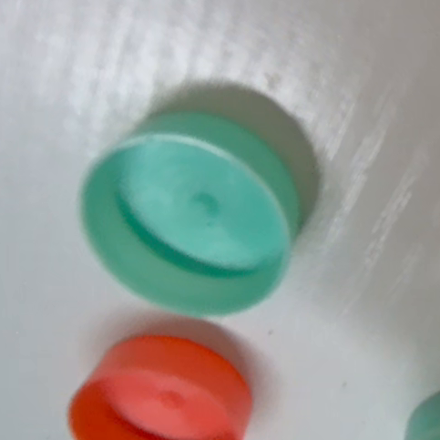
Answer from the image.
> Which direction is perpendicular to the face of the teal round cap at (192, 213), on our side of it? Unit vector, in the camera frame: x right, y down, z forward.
x=-0.31, y=0.58, z=-0.75
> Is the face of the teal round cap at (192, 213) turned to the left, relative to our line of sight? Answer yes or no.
Yes
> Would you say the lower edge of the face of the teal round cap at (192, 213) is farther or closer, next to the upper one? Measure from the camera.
Farther
